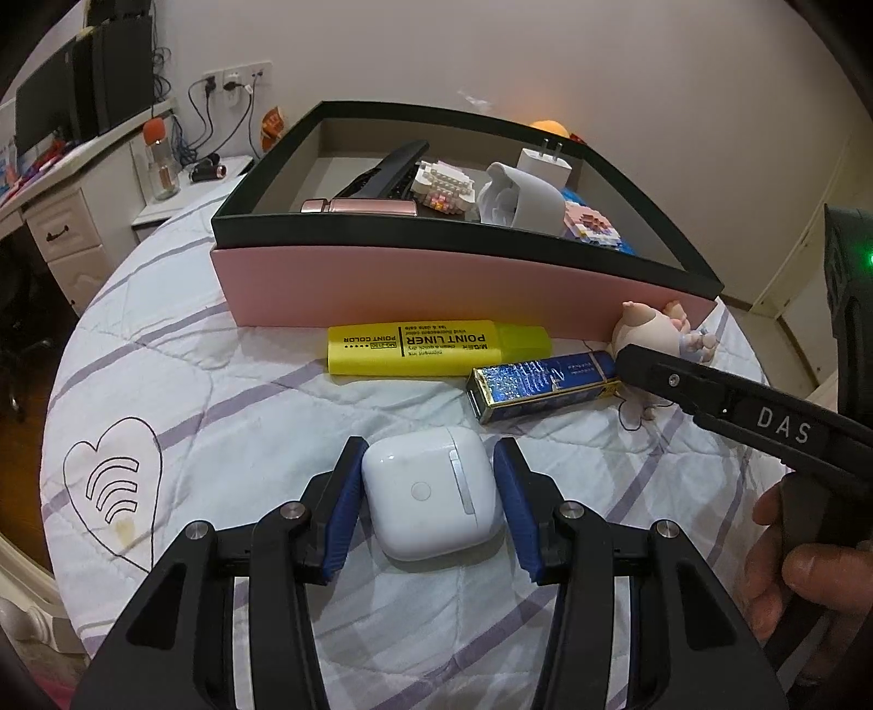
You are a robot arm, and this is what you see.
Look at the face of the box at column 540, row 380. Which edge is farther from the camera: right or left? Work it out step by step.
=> Normal (right, down, forward): [0.15, -0.57, -0.81]
Result: right
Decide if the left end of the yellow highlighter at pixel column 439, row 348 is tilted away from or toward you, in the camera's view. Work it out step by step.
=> Ends: left column 327, row 354; right column 551, row 342
Axis, right to left (right, down, forward): [-0.97, 0.05, -0.23]
Result: toward
